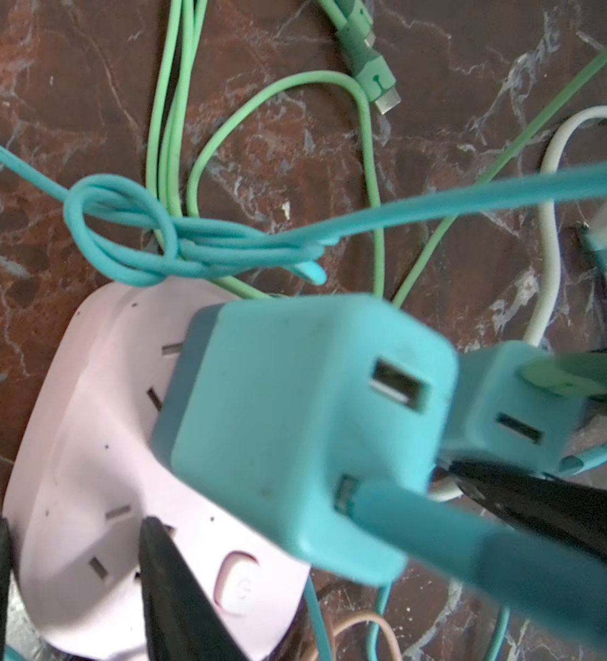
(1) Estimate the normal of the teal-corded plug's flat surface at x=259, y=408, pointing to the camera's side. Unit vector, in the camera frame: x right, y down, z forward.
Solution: x=-0.60, y=-0.37, z=-0.71
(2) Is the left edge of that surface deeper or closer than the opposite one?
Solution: deeper
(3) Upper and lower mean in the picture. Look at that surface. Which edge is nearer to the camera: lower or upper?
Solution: lower
